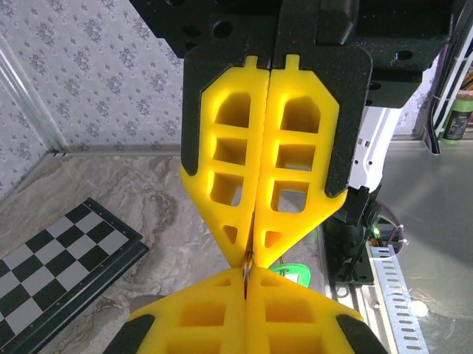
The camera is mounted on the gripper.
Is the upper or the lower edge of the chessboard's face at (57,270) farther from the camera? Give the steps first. Normal (right, down, forward): (-0.08, -0.73, -0.68)
Result: Upper.
